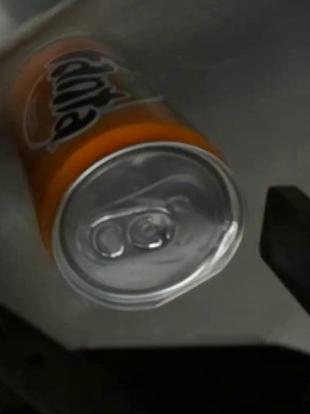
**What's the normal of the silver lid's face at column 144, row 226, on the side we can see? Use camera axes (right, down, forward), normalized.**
[0.31, 0.46, -0.83]

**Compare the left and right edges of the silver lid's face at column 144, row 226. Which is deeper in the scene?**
right

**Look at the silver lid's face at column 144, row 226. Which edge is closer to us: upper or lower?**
upper

